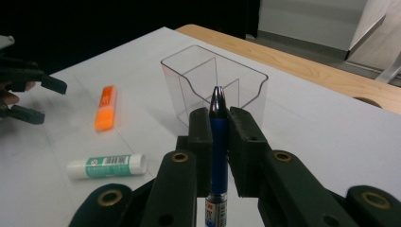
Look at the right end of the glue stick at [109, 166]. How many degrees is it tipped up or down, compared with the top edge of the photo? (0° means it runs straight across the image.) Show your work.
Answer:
Ends: right [146, 163]; left [67, 170]
Result: 5° up.
